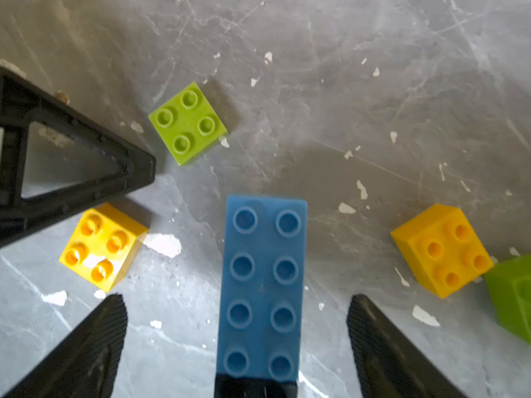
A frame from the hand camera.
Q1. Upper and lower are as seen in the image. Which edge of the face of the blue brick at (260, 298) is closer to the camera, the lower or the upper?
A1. upper

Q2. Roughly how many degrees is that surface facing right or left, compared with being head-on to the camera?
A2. 4 degrees right

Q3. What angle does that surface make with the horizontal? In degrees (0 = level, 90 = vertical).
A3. 0 degrees

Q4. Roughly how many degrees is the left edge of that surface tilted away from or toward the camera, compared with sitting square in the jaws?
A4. 2 degrees away

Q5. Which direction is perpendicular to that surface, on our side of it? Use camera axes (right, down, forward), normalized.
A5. [0.09, 0.09, -0.99]

